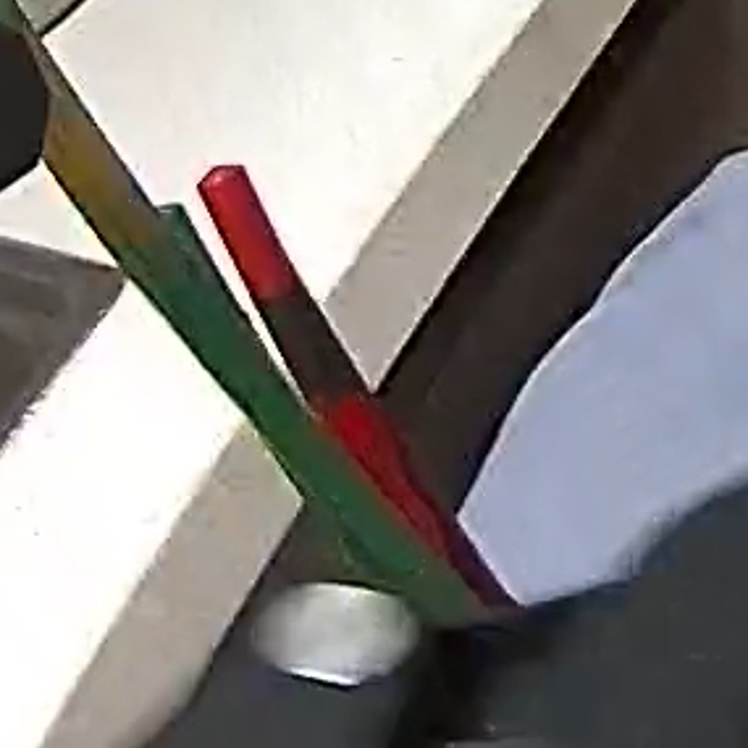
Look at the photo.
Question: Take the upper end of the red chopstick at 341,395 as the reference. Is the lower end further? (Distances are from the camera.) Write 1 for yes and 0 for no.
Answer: 1

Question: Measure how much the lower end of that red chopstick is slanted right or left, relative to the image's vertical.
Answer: 33° right

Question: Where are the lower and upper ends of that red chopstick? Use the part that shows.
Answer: 492,608 and 205,171

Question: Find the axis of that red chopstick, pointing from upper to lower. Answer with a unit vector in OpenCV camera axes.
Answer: [0.51, 0.79, 0.33]

